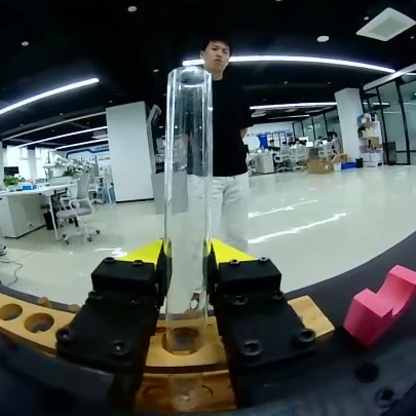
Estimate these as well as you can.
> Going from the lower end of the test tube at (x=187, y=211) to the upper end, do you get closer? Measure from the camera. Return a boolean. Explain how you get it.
Ends: upper (x=189, y=67); lower (x=188, y=354)
Axis, lower to upper (right, down, forward): [0.01, -0.99, -0.16]
Result: true
